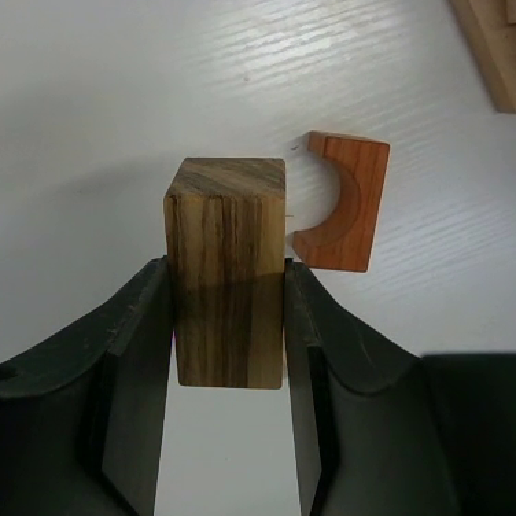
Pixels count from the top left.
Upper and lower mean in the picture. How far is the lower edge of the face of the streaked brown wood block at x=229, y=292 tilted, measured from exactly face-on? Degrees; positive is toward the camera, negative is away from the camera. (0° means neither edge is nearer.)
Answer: -33
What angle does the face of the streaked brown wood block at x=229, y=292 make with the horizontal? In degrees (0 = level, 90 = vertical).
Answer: 15 degrees
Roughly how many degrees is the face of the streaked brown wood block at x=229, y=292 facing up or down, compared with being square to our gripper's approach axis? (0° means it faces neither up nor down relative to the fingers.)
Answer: 26 degrees up
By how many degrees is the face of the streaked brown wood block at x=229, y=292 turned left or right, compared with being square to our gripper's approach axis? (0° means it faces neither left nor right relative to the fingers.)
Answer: 3 degrees left
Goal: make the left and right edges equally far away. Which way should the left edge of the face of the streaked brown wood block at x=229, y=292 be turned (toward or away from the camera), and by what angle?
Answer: turn it 5 degrees toward the camera
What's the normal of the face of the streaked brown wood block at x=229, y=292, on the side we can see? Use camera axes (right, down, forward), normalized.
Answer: x=-0.03, y=0.49, z=-0.87
